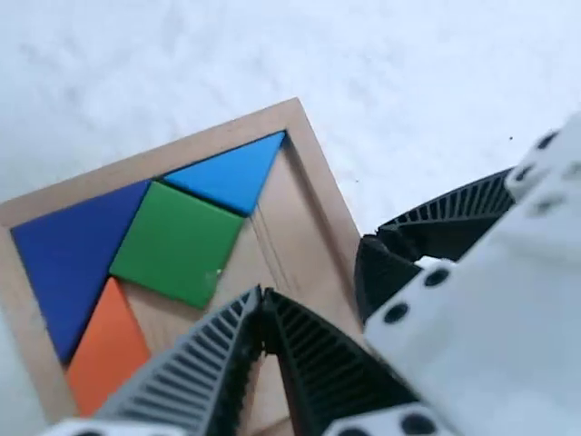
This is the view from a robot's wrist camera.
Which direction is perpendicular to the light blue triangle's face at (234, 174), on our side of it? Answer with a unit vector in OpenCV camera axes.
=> x=0.16, y=-0.19, z=-0.97
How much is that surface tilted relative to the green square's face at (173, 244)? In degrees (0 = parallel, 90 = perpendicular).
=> 5°.
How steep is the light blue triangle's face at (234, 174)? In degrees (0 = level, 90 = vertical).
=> 3°.
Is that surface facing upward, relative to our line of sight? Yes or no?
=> Yes.
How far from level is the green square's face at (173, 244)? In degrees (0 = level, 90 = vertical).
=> 2°.
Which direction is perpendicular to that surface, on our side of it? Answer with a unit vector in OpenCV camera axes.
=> x=0.13, y=-0.12, z=-0.98
